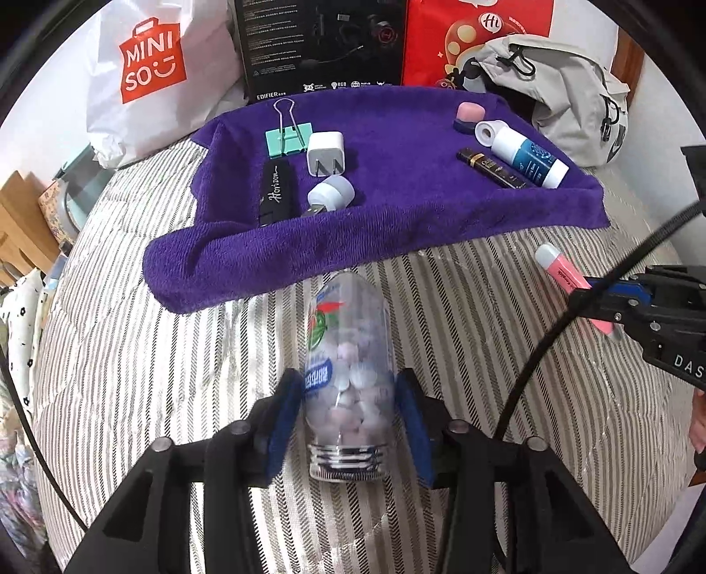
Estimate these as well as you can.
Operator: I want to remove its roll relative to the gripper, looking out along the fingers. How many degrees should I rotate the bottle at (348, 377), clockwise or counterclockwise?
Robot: Turn it clockwise by 1 deg
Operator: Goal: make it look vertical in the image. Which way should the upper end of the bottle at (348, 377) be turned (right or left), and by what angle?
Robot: 0 deg
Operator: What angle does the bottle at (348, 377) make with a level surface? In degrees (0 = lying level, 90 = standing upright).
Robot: 8 deg
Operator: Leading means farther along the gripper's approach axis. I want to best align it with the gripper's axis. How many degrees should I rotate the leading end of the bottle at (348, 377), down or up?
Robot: Turn it down by 55 deg
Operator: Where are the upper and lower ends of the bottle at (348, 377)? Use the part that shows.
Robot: (347, 272) and (349, 481)
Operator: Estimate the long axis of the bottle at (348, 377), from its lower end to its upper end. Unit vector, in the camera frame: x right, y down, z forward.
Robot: x=-0.01, y=-0.91, z=0.41
